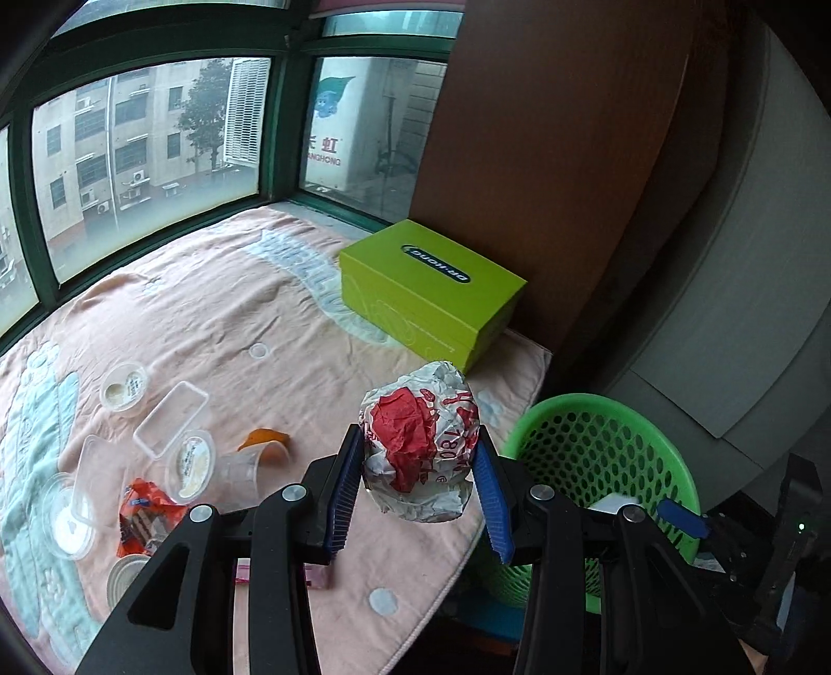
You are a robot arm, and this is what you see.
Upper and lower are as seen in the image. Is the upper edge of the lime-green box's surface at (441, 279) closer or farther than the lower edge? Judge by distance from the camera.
farther

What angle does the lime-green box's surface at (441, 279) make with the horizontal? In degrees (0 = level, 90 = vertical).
7°

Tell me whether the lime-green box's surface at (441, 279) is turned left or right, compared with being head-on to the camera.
right

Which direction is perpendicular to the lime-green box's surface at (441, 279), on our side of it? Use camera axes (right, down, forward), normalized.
[0.12, -0.67, -0.73]

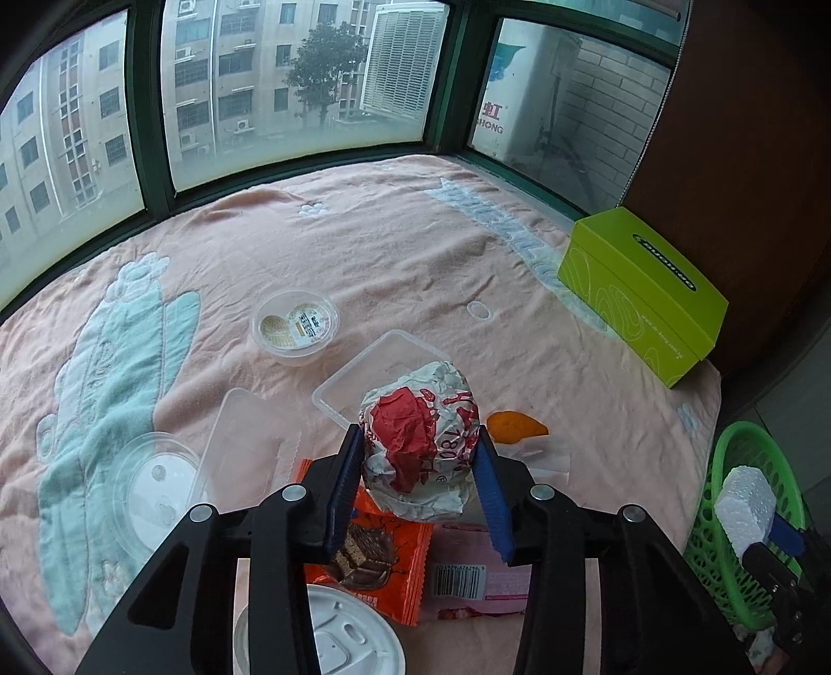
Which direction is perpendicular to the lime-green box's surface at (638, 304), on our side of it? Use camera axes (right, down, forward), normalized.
[-0.83, 0.41, -0.38]

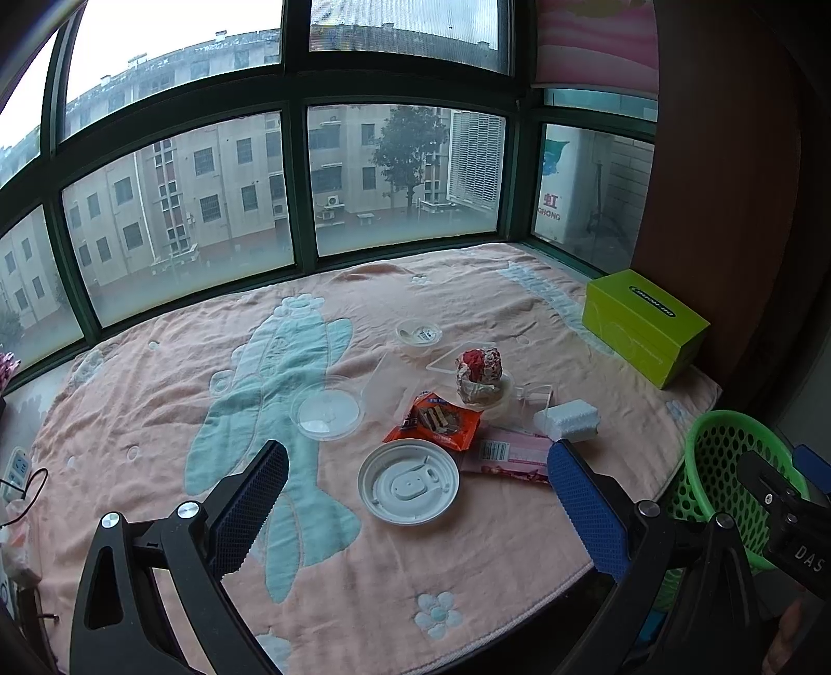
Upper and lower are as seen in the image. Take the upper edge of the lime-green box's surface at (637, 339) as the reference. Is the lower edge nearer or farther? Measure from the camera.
farther

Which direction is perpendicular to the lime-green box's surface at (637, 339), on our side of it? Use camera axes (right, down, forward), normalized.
[-0.93, 0.30, -0.23]

